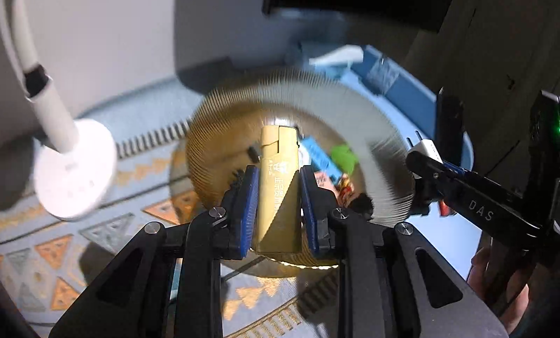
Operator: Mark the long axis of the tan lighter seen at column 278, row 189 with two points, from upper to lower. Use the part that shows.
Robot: column 279, row 125 and column 277, row 253
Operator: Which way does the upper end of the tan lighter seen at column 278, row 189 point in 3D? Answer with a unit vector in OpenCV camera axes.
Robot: x=0.01, y=-0.92, z=0.38
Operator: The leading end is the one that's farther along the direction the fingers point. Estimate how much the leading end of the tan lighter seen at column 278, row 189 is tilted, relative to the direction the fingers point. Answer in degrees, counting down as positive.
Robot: -38
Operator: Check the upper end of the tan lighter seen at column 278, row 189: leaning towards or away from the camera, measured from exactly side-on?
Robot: away
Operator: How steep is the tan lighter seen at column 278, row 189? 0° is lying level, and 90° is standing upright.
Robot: 9°
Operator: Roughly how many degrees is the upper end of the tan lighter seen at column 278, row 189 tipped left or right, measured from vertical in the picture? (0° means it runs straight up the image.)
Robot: right by 1°
